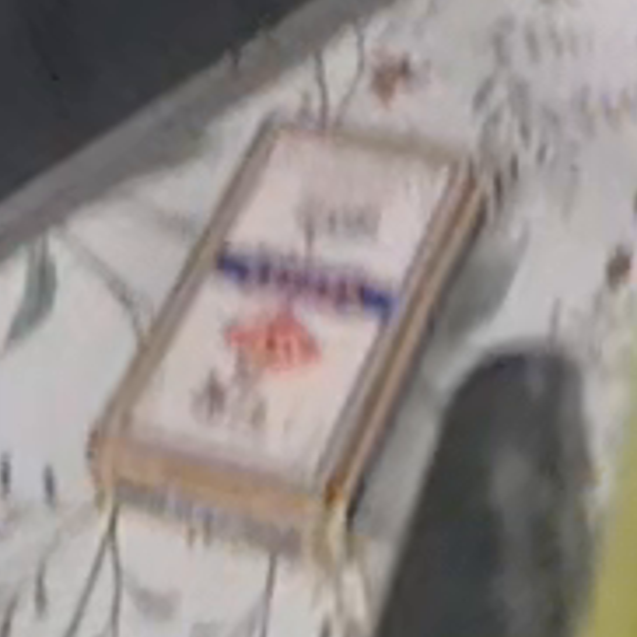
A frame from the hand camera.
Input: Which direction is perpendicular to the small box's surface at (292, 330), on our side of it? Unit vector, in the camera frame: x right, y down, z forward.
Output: [-0.22, -0.61, -0.76]
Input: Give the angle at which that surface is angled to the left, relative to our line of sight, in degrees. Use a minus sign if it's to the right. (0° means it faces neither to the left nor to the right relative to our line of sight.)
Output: 16
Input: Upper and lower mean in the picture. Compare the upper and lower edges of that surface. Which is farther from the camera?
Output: the upper edge
